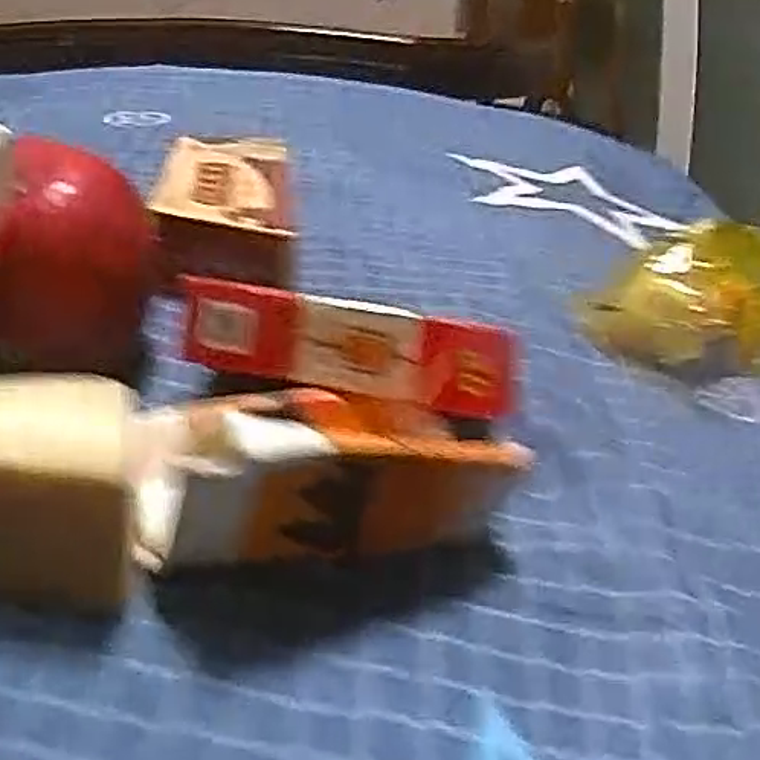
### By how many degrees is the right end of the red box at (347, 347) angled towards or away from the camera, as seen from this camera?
towards by 2 deg

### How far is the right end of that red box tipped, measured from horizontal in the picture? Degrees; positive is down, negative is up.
10

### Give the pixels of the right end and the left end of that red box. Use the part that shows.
(517, 381) and (174, 321)

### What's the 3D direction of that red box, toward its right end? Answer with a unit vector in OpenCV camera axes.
x=0.99, y=0.15, z=0.00

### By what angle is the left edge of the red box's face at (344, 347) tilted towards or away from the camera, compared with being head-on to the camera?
away by 2 deg

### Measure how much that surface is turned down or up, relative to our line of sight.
up by 2 deg

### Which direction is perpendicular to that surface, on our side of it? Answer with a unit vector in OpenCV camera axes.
x=0.00, y=0.00, z=-1.00

